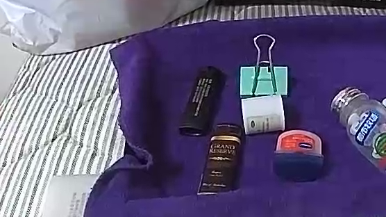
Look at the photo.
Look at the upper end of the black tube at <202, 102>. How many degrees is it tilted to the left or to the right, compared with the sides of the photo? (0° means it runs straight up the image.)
16° right
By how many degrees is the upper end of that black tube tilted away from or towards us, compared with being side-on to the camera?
47° away
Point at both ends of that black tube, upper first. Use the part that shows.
<213, 67> and <192, 137>
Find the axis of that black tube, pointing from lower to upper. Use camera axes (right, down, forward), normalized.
[0.20, -0.68, 0.71]
